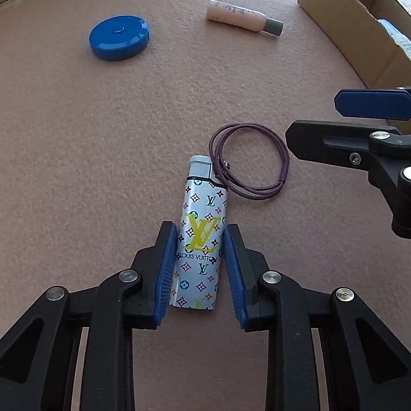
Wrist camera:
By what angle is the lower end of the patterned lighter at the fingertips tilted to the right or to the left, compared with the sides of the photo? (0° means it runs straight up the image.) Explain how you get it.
Ends: lower (195, 309); upper (204, 155)
Result: 4 deg left.
